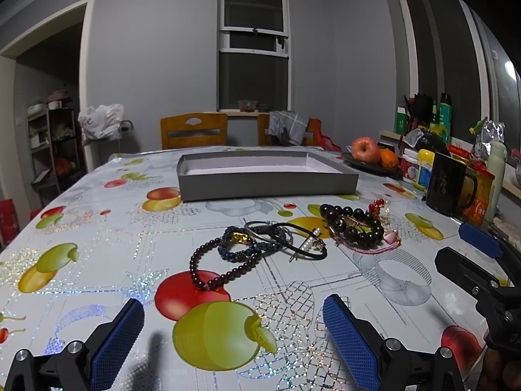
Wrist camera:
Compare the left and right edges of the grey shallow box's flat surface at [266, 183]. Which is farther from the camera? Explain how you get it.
Normal (right, down, forward): x=0.28, y=0.40, z=-0.87
Result: Right

